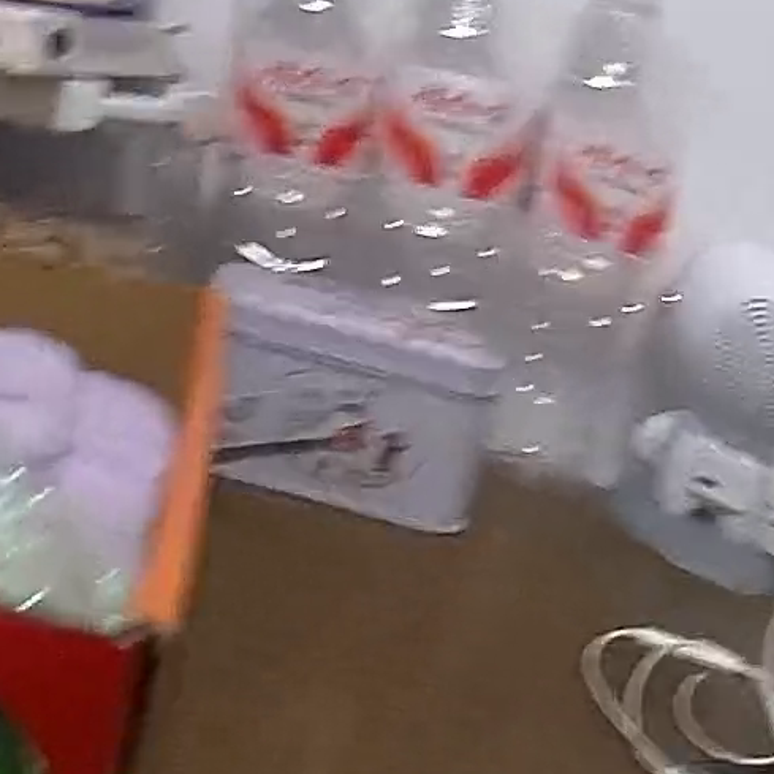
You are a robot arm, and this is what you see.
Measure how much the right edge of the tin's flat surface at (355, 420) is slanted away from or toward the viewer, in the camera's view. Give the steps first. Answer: Normal (right, down, forward): (0.11, 0.21, -0.97)
Result: 5 degrees away.
